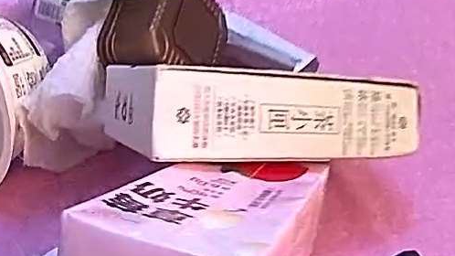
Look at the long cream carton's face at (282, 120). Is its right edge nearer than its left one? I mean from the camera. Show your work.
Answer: Normal (right, down, forward): [0.44, 0.00, -0.90]
Result: no
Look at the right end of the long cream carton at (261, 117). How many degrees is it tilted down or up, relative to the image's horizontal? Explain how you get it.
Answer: Ends: right (419, 124); left (103, 110)
Result: 2 degrees down
